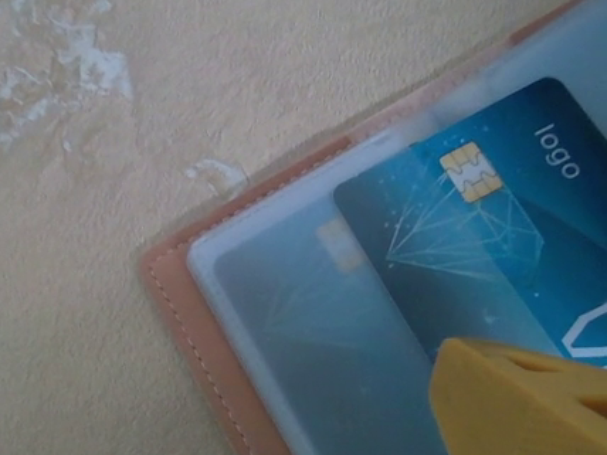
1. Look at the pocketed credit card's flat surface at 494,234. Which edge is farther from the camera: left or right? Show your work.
Normal (right, down, forward): x=0.09, y=-0.12, z=-0.99
Result: right
